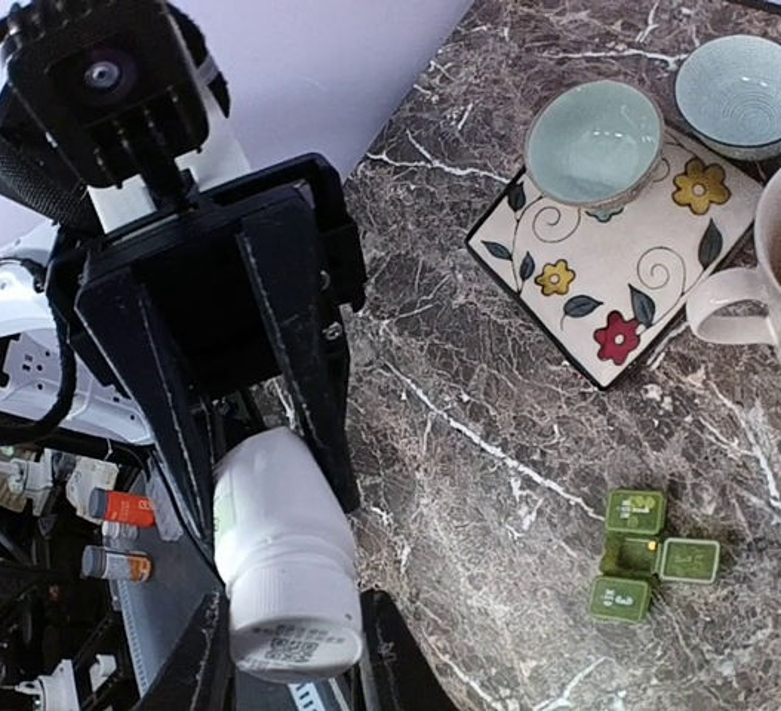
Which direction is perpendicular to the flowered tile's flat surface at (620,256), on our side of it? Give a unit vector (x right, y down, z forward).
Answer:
(-0.63, -0.30, -0.72)
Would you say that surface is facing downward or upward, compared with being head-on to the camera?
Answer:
up
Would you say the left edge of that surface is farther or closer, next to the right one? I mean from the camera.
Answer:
farther
